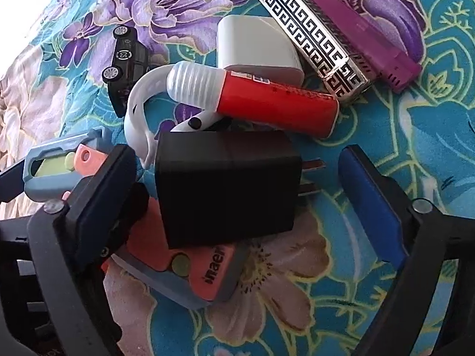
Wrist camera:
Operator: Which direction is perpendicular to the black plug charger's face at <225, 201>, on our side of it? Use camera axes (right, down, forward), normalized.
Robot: (0.20, 0.54, -0.82)
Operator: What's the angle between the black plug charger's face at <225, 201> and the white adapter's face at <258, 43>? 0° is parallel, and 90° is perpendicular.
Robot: 55°
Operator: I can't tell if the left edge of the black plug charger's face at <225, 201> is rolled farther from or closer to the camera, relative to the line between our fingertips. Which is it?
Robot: closer
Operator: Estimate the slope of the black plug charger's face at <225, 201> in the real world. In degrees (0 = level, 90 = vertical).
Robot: 58°
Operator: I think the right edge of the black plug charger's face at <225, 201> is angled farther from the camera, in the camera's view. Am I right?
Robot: yes
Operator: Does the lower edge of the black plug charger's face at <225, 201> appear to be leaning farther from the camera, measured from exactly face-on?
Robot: yes
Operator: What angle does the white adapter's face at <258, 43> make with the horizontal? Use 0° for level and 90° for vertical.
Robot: 24°
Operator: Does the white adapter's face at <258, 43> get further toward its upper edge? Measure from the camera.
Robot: yes
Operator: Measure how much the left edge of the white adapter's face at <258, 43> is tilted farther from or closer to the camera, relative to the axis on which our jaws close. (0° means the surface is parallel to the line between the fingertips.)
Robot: 2° closer
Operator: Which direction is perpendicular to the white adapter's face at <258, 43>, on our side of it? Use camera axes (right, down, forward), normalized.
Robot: (0.04, -0.36, -0.93)
